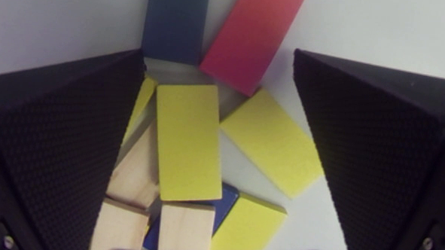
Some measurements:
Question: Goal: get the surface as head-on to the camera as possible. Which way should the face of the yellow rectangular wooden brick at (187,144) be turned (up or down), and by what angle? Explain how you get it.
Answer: Normal (right, down, forward): [0.07, 0.10, -0.99]
Result: turn it up by 9°

